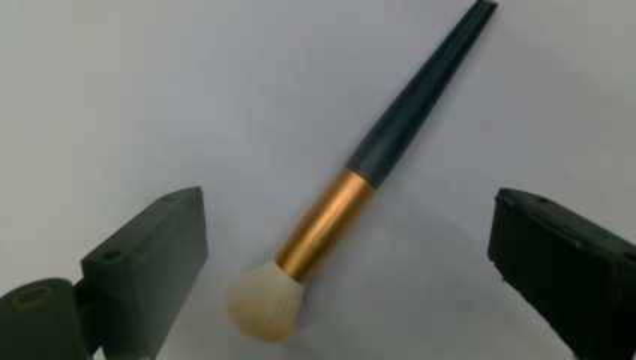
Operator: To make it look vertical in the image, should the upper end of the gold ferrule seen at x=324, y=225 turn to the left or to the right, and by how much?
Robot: Turn it to the left by 38 degrees
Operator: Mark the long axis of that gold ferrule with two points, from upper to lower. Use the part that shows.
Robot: x=362, y=178 and x=286, y=273
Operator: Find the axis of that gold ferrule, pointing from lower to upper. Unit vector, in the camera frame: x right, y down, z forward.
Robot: x=0.62, y=-0.77, z=0.12
